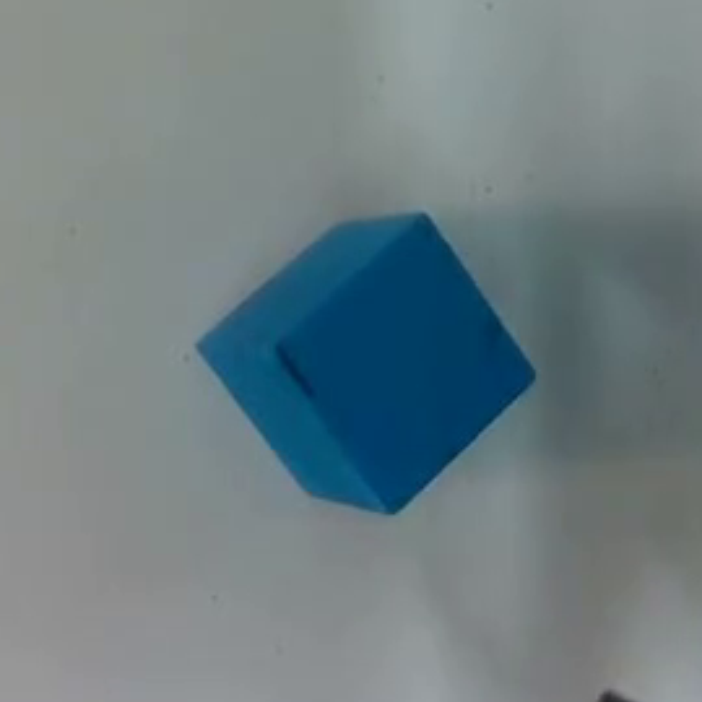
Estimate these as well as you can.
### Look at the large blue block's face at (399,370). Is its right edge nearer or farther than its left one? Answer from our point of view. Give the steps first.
Normal (right, down, forward): x=0.40, y=0.01, z=-0.92
Result: farther

